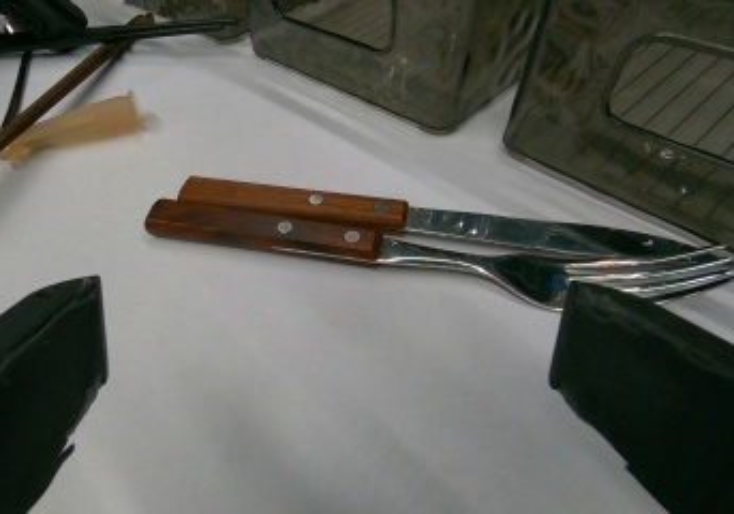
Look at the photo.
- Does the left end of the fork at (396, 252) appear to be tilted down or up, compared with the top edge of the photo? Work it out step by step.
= Ends: left (147, 215); right (728, 302)
Result: Up
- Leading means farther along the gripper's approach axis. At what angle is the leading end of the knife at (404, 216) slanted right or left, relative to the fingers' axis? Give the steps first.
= Ends: left (179, 185); right (691, 257)
Axis, right to left (right, down, forward): x=-0.99, y=-0.16, z=0.05
Fingers: x=-0.18, y=-0.29, z=0.94
Result: 74 degrees left
